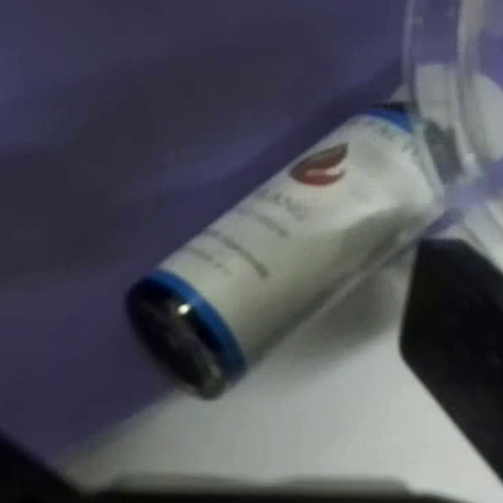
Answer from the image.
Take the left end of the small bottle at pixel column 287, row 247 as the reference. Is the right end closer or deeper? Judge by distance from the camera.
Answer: Deeper
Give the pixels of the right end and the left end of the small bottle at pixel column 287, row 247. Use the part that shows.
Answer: column 425, row 127 and column 158, row 360
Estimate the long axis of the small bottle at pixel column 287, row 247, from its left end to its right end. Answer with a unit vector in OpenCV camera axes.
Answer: [0.67, -0.60, 0.44]
